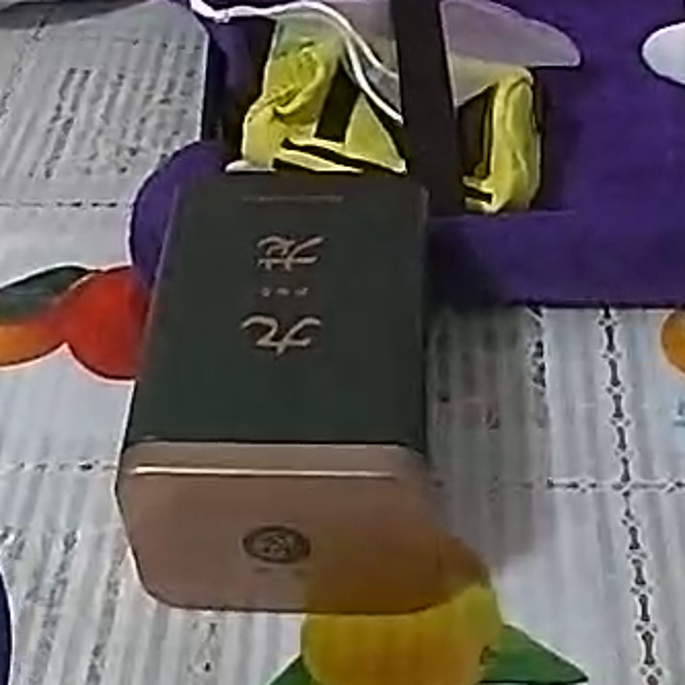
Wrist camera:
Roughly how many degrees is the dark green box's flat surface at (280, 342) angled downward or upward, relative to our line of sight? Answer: upward by 44°
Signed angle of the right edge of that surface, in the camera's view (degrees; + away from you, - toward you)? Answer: -6
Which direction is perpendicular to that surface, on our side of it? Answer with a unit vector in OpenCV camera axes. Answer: x=-0.05, y=-0.69, z=-0.72
